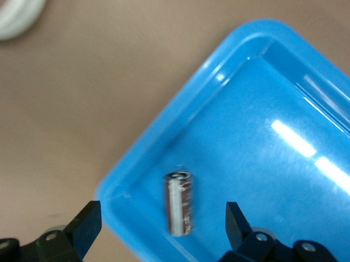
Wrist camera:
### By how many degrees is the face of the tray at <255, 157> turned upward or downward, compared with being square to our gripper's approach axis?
2 degrees downward

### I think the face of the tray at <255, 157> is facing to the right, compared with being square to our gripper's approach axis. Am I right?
No

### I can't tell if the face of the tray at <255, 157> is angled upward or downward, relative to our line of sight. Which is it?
Downward

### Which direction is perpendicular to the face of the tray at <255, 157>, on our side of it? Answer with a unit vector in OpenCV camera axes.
(-0.19, 0.12, -0.97)

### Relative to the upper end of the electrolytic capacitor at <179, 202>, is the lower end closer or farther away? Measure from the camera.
Farther away

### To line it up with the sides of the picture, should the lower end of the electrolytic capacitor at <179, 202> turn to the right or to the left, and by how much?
Turn it 2 degrees to the left

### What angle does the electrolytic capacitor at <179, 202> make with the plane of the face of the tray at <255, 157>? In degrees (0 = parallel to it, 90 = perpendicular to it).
2 degrees

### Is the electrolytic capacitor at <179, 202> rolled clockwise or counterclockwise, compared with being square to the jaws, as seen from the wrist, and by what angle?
1 degree counterclockwise

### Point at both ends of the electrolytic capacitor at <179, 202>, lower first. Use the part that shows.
<180, 236> and <178, 171>

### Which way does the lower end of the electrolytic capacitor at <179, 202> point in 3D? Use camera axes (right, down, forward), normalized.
(0.03, 1.00, 0.09)

